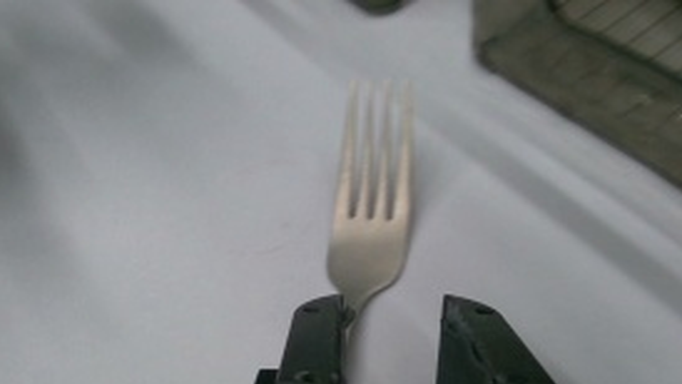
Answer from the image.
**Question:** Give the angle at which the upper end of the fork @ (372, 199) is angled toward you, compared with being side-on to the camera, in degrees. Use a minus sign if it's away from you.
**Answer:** -40

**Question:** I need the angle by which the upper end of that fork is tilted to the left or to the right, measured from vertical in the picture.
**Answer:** 7 degrees right.

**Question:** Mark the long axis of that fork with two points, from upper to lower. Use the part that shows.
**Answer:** (388, 80) and (358, 310)

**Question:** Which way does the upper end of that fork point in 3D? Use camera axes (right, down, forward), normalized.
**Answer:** [0.13, -0.77, 0.63]

